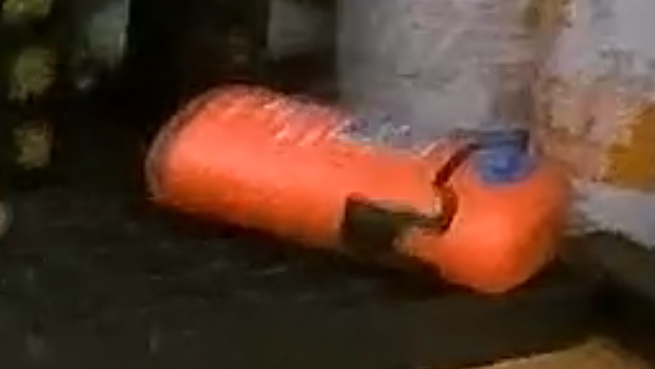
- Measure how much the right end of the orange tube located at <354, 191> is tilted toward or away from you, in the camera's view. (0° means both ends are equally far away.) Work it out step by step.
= Ends: right <557, 257>; left <150, 131>
Axis, left to right (right, down, forward): (0.89, 0.27, -0.37)
Result: Toward me by 21 deg.
